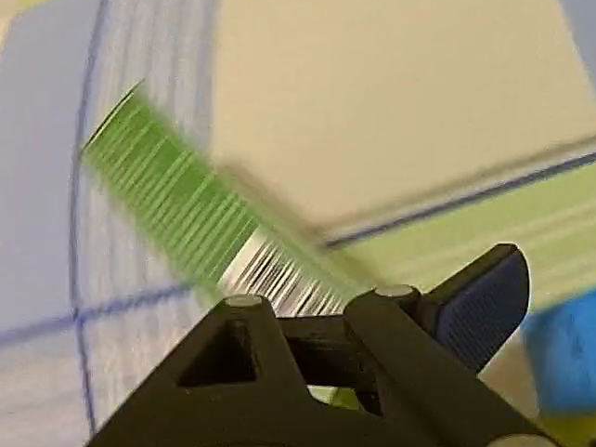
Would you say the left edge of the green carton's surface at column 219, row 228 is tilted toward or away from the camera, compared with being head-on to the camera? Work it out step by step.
Normal (right, down, forward): [-0.36, -0.37, -0.86]
Result: Away from the camera.
